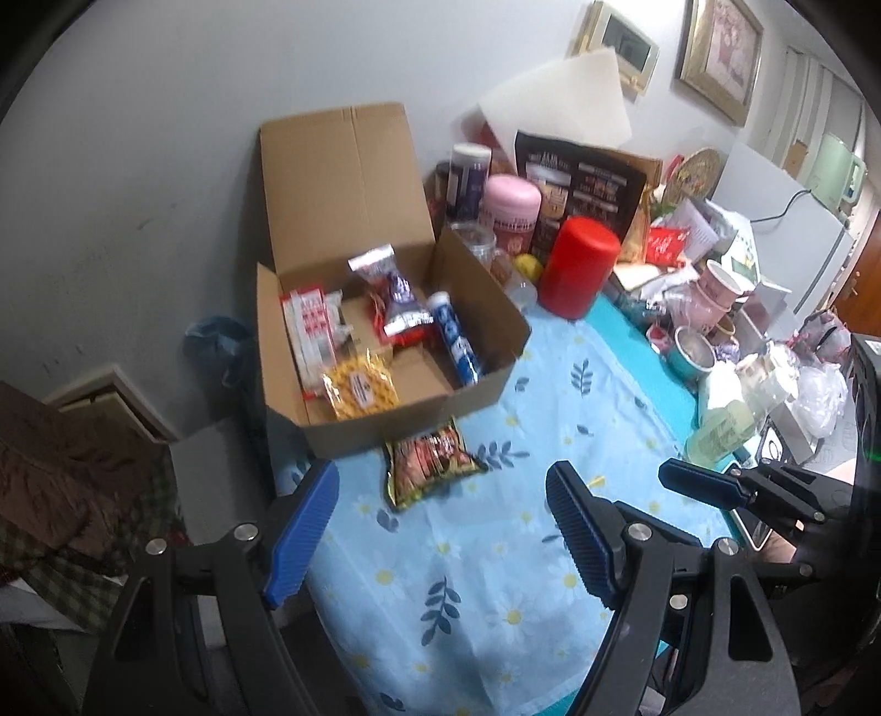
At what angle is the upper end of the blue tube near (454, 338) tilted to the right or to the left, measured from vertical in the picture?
24° left.
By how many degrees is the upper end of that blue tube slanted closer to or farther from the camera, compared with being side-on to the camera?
19° farther.
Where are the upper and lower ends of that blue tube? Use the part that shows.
(434, 293) and (474, 384)
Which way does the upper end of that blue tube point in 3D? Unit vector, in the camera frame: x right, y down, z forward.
x=-0.37, y=-0.88, z=0.28
